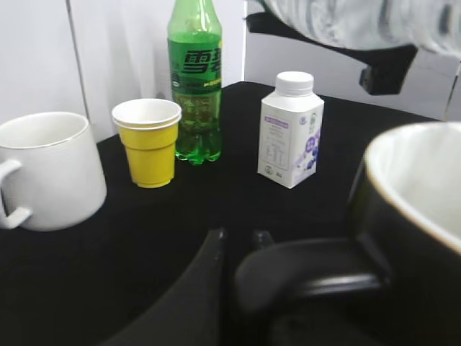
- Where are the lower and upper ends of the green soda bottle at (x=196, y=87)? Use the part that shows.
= (x=202, y=165) and (x=190, y=0)
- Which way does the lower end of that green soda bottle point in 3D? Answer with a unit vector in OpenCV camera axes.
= x=0.02, y=0.85, z=0.53
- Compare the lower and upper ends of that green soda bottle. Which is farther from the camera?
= The lower end.
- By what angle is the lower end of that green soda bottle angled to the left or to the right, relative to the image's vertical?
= 4° to the right.
